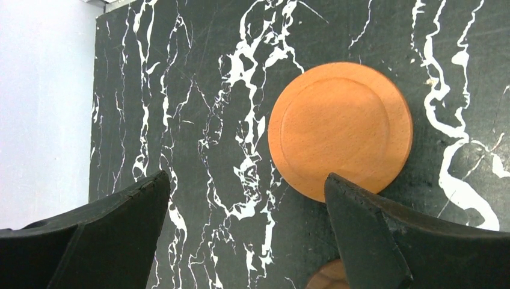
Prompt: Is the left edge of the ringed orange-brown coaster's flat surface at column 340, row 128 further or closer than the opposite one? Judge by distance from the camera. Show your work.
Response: Normal (right, down, forward): [-0.54, -0.02, -0.84]
Result: Further

